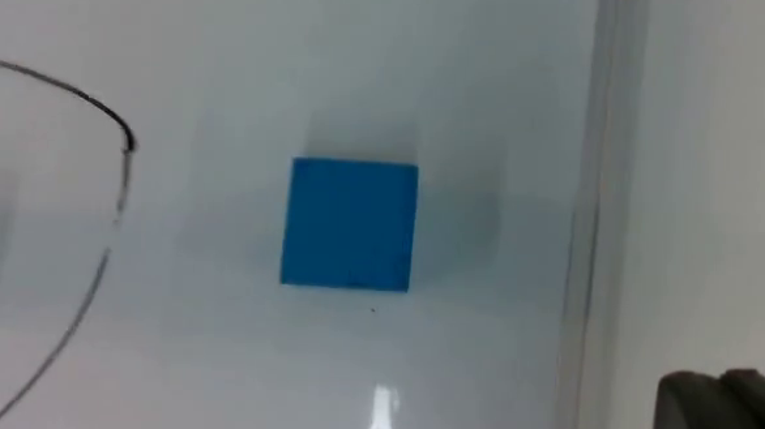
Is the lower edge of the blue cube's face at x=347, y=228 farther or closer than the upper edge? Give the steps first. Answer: Normal (right, down, forward): (-0.01, -0.18, -0.98)
Result: Closer
